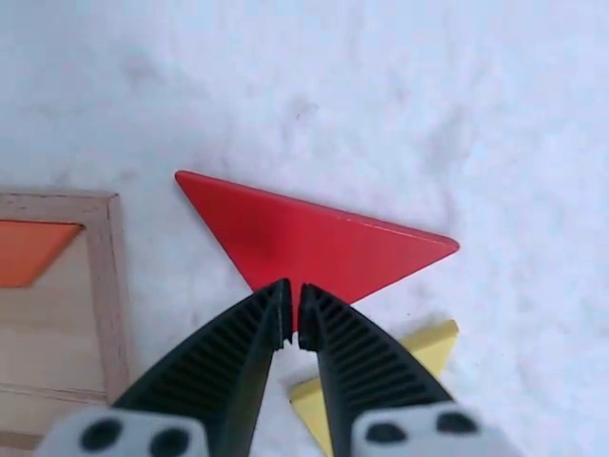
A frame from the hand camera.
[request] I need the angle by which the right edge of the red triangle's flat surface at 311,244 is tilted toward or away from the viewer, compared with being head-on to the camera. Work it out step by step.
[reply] Normal (right, down, forward): x=-0.09, y=0.32, z=-0.94
Result: Toward the viewer by 4 degrees.
